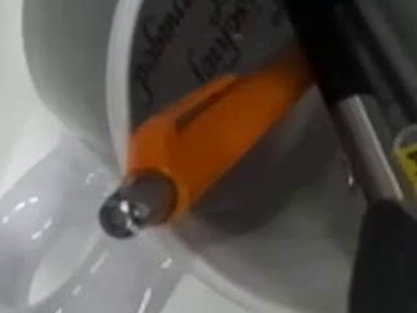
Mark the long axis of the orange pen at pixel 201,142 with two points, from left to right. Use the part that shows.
102,227 and 304,53
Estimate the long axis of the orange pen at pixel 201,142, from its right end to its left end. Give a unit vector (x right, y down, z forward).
[-0.35, 0.33, -0.88]
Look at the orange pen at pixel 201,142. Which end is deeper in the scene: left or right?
Right.
